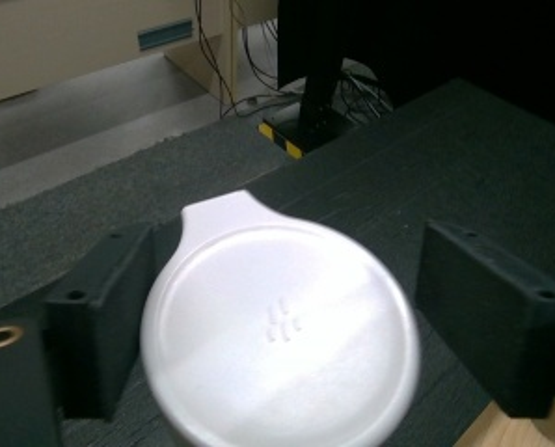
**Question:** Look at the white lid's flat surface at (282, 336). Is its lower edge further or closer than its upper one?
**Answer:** closer

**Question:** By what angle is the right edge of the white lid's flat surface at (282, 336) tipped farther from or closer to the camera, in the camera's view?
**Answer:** 4° farther from the camera

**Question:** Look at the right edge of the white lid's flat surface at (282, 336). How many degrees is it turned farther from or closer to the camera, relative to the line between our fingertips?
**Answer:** 1° closer to the camera

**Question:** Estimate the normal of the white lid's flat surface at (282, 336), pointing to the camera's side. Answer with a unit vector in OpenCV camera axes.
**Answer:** x=0.04, y=-0.55, z=-0.83

